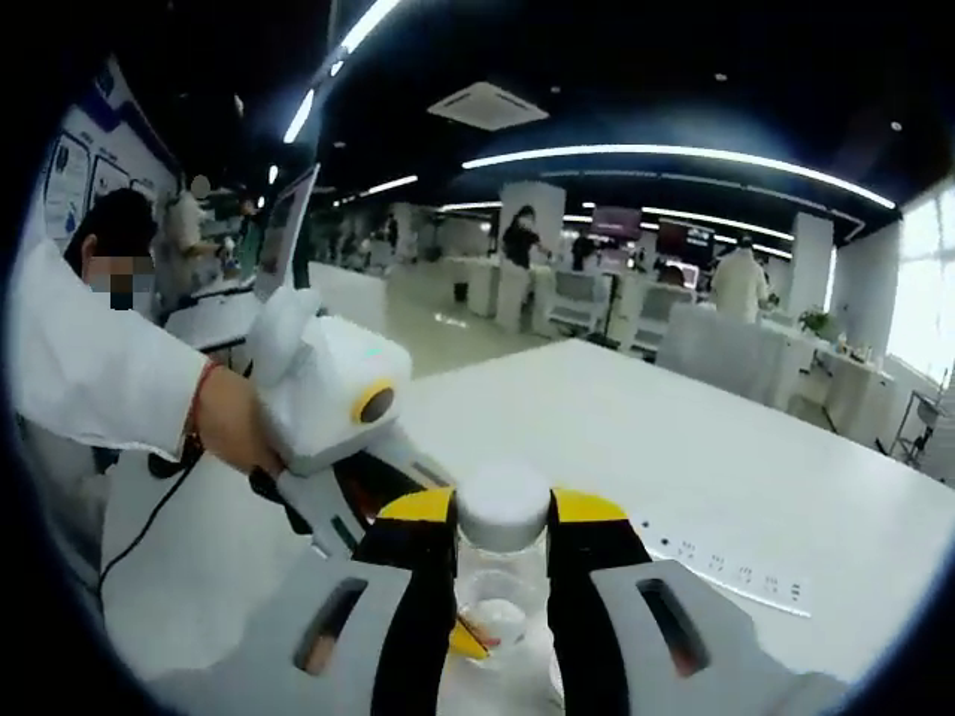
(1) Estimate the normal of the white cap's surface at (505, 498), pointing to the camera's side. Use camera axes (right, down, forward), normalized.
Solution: x=0.03, y=-0.88, z=-0.47
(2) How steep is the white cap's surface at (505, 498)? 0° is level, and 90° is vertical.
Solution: 8 deg.
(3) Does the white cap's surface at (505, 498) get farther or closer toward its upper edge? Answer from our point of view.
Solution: Farther.
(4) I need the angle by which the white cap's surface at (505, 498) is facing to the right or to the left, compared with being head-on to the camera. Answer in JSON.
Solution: {"direction": "right", "degrees": 5}
